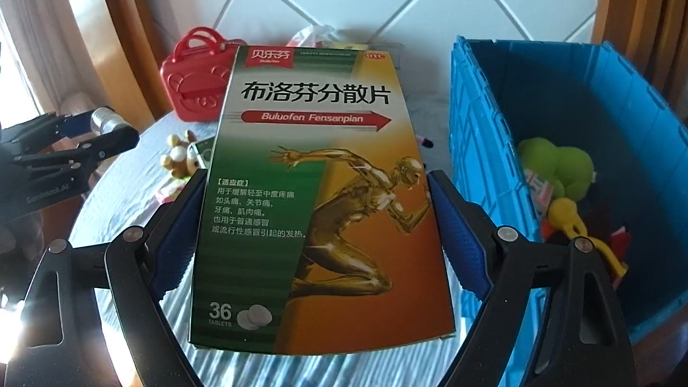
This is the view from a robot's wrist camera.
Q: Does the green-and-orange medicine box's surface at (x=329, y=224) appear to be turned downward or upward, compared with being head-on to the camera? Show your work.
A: Normal (right, down, forward): [0.14, -0.42, -0.90]
Result: up
